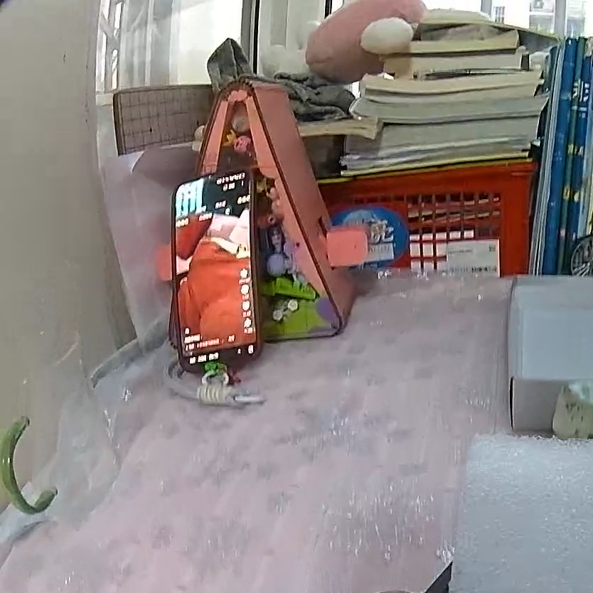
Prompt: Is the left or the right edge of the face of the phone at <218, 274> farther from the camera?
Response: Left.

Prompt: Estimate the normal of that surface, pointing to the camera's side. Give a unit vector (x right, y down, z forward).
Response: [-0.21, -0.07, -0.98]

